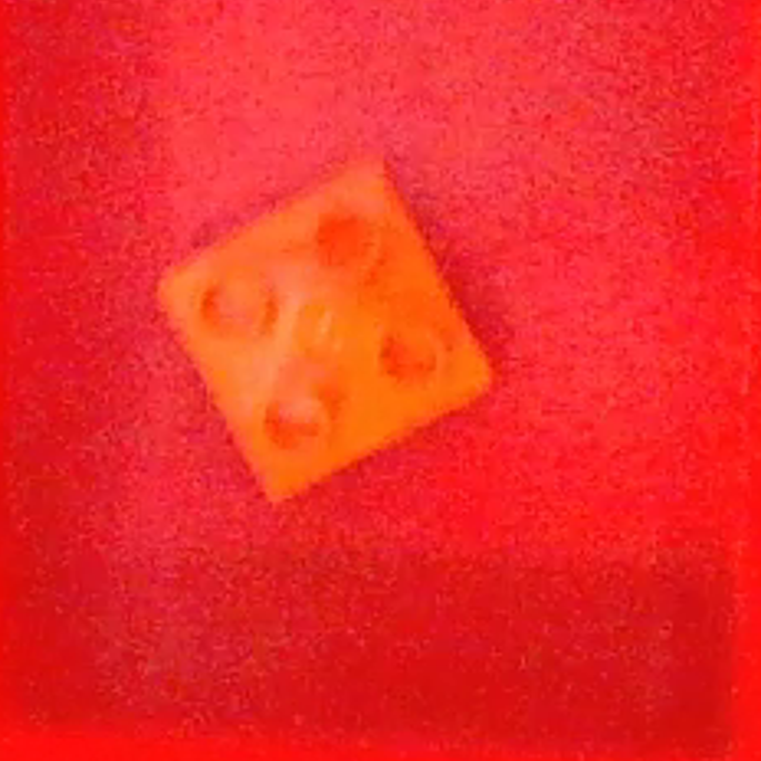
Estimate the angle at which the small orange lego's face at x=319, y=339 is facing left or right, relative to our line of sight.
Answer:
2° left
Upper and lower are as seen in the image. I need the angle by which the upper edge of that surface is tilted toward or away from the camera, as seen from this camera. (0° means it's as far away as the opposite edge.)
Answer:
2° toward the camera
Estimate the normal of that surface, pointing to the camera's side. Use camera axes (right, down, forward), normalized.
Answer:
[0.01, 0.06, -1.00]
